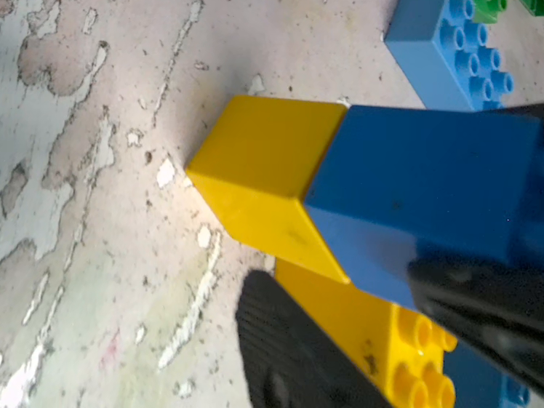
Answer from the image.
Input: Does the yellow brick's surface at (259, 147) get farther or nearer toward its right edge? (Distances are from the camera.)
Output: nearer
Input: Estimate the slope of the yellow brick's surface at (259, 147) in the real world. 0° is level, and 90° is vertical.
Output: 88°
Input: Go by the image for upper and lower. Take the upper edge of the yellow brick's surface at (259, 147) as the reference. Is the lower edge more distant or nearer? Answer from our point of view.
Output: nearer
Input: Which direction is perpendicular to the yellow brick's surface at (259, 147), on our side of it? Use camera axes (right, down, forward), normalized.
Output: [-0.38, -0.54, -0.75]
